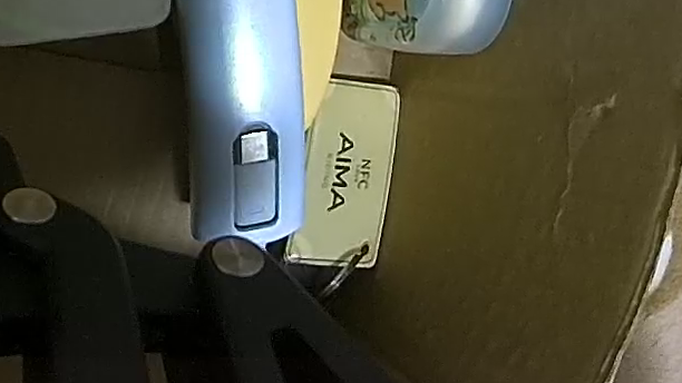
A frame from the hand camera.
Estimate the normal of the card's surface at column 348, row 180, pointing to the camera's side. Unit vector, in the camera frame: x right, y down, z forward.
(0.51, 0.06, -0.86)
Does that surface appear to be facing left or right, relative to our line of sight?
right
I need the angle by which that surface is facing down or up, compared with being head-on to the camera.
down by 3 degrees
